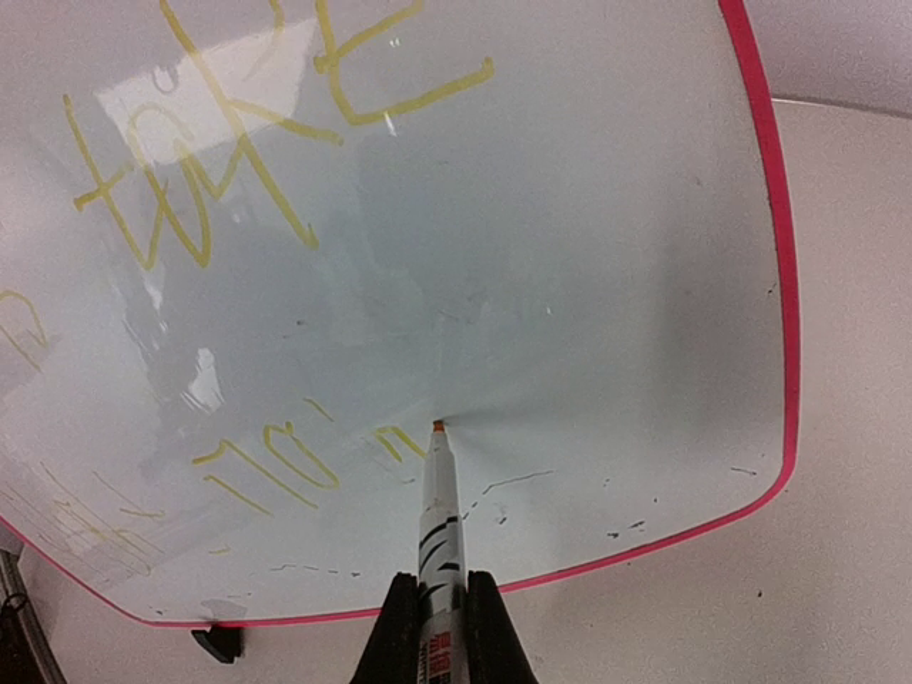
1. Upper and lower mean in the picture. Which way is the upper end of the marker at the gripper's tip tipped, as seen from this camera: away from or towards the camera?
away
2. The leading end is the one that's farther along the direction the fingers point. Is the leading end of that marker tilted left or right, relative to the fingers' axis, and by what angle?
left by 1°
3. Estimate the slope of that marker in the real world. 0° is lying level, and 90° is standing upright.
30°
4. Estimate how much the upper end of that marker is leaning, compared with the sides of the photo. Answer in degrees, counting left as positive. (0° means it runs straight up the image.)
1
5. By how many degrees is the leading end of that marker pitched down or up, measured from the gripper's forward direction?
down by 4°
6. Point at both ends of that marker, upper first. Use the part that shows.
<439, 421> and <442, 683>
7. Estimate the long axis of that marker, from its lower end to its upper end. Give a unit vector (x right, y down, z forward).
x=-0.04, y=-0.39, z=0.92
